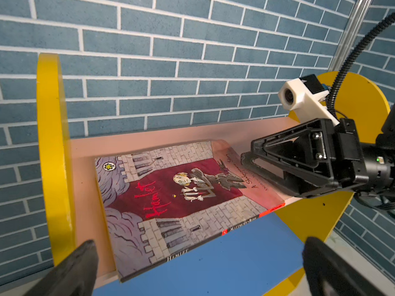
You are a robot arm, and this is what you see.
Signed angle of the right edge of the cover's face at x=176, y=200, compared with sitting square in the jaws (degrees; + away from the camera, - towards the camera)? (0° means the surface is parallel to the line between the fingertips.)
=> 12
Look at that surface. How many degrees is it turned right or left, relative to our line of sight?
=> 11° right
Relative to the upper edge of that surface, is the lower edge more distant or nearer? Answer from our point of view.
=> Nearer
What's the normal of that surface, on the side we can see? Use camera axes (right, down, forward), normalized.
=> x=0.20, y=-0.79, z=-0.58
